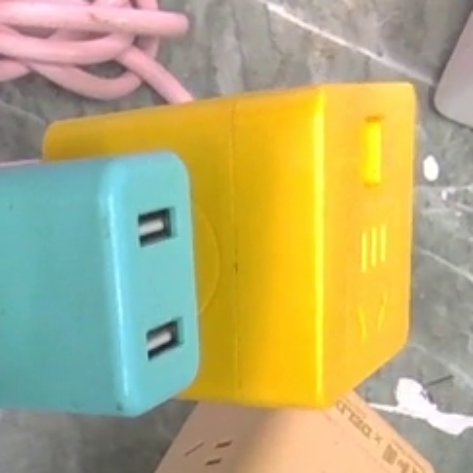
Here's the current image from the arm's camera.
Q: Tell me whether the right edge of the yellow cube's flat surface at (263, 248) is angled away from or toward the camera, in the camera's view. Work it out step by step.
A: Normal (right, down, forward): [-0.36, 0.09, -0.93]
Result: toward the camera
